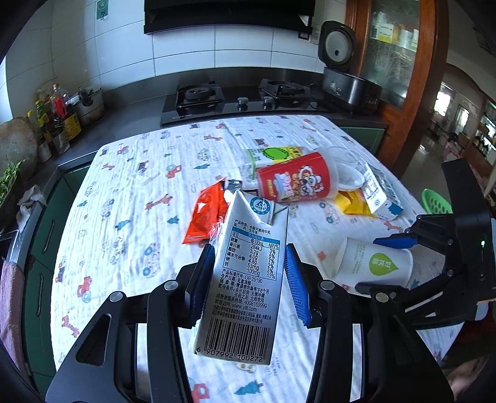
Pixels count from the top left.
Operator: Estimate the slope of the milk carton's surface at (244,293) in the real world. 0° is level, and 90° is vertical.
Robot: 17°
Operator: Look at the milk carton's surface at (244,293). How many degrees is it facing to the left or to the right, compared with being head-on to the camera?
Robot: 16° to the right
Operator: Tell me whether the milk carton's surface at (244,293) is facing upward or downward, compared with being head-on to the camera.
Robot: upward
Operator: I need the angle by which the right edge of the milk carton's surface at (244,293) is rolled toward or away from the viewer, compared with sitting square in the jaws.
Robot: 17° away from the viewer
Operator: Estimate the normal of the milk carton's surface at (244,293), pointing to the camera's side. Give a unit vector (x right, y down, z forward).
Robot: x=0.29, y=-0.58, z=-0.76
